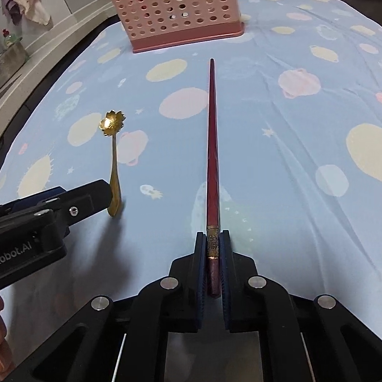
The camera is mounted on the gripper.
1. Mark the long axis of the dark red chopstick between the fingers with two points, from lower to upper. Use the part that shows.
(213, 297) and (212, 58)
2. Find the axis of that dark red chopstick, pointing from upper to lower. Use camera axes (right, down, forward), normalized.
[-0.05, 0.86, -0.52]
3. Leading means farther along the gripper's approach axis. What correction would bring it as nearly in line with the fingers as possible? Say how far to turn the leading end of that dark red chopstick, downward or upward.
turn it 42 degrees down
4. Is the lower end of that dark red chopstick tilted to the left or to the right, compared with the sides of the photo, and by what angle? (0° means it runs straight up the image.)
0 degrees
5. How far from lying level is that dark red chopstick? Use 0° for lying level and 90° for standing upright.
2 degrees
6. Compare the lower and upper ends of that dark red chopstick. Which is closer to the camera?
lower
